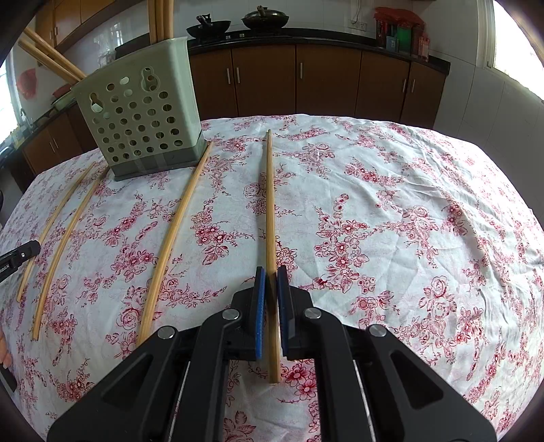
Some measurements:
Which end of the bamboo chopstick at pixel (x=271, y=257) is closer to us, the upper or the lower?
Lower.
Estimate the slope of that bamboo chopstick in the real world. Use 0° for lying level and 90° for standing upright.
0 degrees.
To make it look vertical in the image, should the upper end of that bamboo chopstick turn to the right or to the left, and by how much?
Turn it right by 1 degree.
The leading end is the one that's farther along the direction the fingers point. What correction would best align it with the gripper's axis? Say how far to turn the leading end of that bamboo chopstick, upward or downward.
Turn it down by 35 degrees.
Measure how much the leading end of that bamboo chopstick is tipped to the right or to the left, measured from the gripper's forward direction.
Left by 1 degree.
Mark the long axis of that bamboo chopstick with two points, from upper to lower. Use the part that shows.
(x=269, y=129) and (x=273, y=383)
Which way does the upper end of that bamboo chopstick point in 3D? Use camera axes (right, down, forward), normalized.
x=-0.02, y=-0.76, z=0.65
